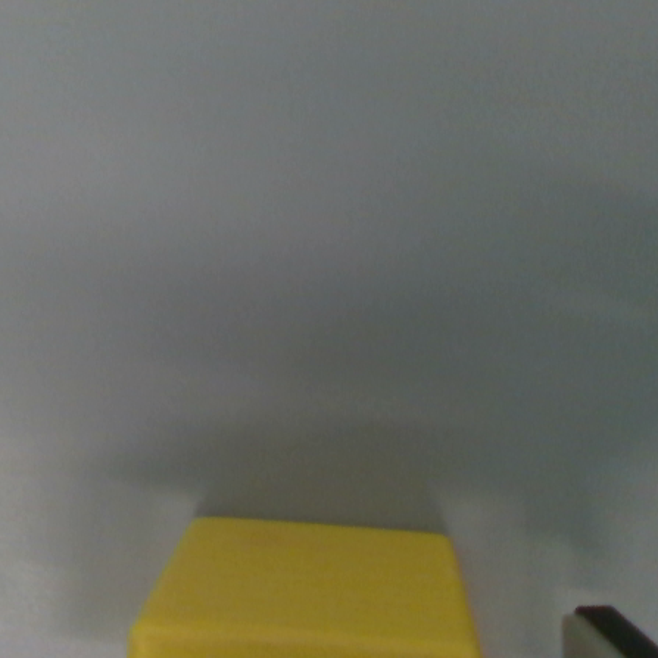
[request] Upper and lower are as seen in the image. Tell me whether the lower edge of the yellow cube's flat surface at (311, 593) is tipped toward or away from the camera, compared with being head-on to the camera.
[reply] Toward the camera
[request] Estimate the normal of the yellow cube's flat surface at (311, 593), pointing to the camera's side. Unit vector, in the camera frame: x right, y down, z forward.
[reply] x=0.04, y=-0.99, z=-0.11
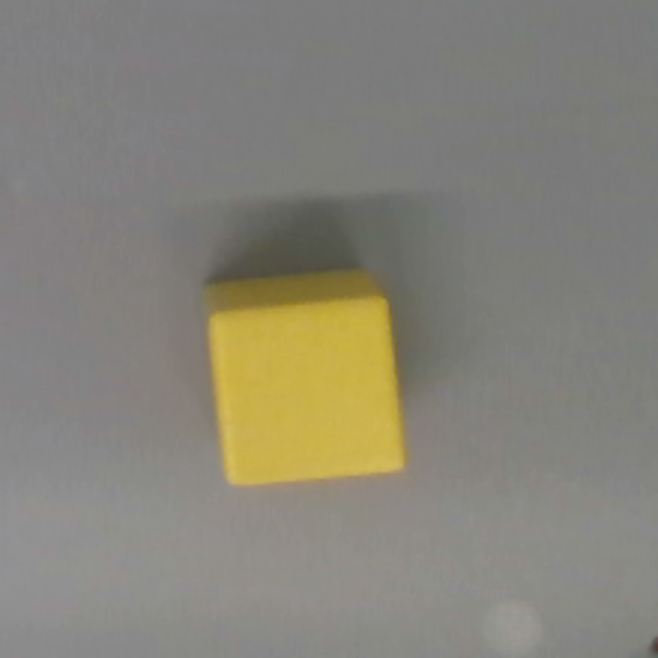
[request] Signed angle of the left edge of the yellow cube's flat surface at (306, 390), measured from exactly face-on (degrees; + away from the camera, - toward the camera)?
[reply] -6
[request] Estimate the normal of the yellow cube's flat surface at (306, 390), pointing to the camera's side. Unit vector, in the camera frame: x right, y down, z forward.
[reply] x=0.11, y=0.17, z=-0.98
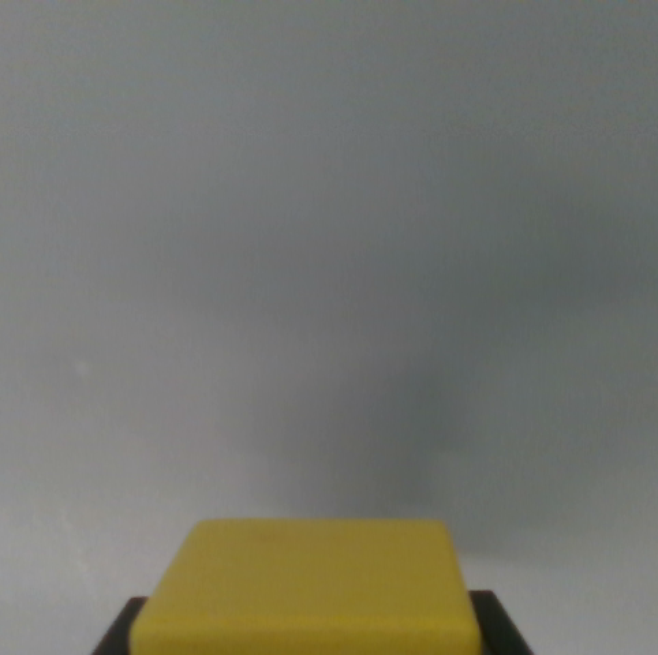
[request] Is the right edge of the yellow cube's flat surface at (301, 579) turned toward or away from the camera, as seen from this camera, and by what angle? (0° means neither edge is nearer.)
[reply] Toward the camera by 2°
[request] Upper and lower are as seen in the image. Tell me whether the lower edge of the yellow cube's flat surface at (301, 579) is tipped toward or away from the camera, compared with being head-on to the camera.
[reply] Toward the camera
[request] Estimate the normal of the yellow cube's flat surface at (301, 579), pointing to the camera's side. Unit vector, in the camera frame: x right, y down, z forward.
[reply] x=-0.01, y=-0.98, z=-0.18
